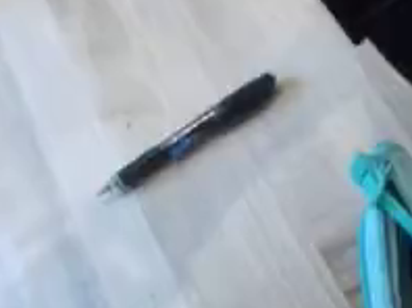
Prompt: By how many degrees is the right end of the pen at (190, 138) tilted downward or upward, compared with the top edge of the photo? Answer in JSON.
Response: {"direction": "up", "degrees": 33}

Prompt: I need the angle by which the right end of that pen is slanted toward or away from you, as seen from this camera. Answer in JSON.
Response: {"direction": "toward", "degrees": 3}

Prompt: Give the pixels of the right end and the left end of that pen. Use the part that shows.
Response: (276, 82) and (100, 197)

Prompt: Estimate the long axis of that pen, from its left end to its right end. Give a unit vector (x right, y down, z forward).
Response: (0.82, -0.57, -0.05)

